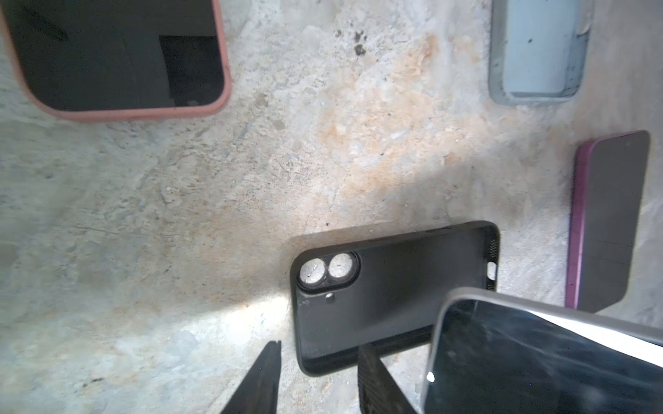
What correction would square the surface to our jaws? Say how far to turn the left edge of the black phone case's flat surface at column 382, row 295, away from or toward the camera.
Turn it 15 deg away from the camera.
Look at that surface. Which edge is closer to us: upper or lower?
The upper edge.
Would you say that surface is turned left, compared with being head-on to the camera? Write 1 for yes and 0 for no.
0
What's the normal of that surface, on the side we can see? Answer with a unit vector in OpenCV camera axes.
[0.32, 0.11, -0.94]
